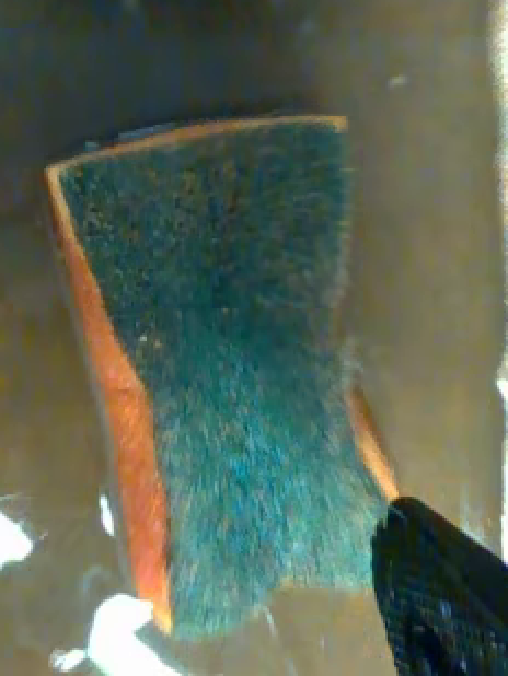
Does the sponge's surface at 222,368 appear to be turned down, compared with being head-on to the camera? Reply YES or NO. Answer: YES
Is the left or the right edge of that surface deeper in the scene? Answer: right
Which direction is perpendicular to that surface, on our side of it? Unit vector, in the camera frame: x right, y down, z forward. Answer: (0.18, 0.13, -0.97)
